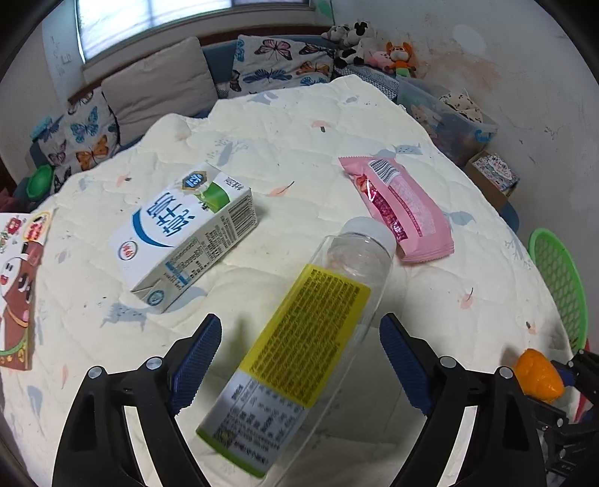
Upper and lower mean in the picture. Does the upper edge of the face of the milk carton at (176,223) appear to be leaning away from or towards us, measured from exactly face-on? Away from us.
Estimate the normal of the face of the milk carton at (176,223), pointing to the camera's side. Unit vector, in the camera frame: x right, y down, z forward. x=0.00, y=-0.55, z=-0.83
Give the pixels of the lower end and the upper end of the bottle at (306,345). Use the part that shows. (225,460) and (376,220)
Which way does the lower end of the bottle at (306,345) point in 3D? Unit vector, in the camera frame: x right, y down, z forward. x=-0.52, y=0.67, z=-0.54
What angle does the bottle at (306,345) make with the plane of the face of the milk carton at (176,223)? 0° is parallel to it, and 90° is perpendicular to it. 5°.
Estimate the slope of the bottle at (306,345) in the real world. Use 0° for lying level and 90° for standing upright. 4°.
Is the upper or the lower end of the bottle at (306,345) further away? The upper end.
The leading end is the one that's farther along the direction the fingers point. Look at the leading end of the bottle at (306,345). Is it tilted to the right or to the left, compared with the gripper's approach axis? To the right.
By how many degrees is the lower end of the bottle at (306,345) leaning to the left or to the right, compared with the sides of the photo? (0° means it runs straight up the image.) 32° to the left.
